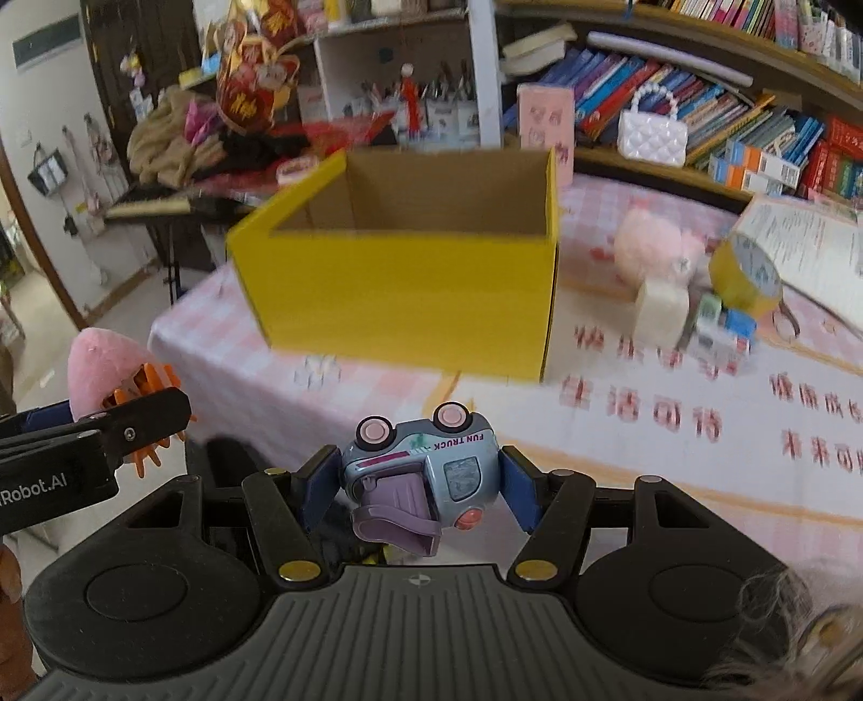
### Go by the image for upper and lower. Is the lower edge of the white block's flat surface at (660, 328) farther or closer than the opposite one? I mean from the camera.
Farther.

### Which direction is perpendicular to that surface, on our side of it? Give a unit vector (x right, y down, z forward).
x=-0.36, y=0.69, z=-0.63

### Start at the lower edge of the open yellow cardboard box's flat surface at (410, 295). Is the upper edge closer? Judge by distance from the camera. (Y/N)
Y

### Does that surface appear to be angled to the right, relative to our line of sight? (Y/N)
N

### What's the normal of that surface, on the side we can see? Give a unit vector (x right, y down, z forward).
x=-0.27, y=0.67, z=-0.69

